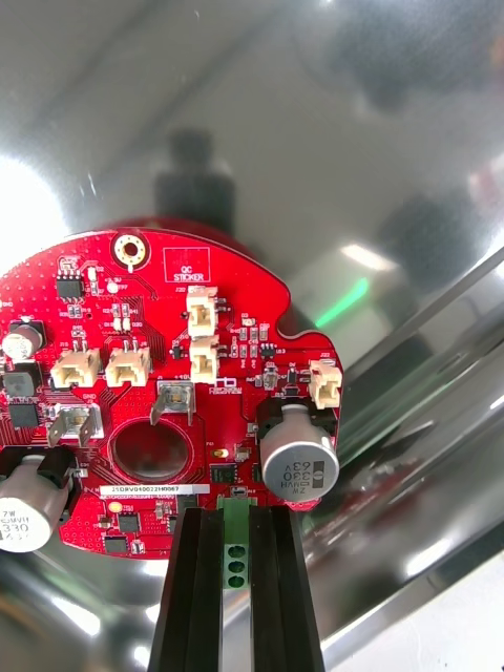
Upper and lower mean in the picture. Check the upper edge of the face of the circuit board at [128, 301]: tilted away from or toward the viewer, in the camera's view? Toward the viewer.
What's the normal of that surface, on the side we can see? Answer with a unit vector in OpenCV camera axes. (0.09, 0.37, -0.93)
